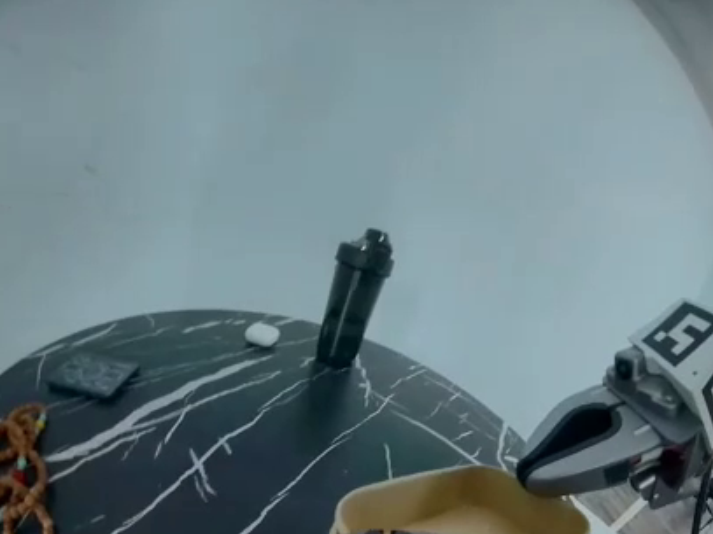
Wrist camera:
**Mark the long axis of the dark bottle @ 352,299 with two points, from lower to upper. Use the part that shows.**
331,366 and 376,229

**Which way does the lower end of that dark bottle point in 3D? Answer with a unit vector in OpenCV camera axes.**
x=-0.32, y=0.94, z=0.14

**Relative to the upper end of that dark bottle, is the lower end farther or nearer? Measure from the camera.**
farther

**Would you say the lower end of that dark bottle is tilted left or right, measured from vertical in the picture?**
left

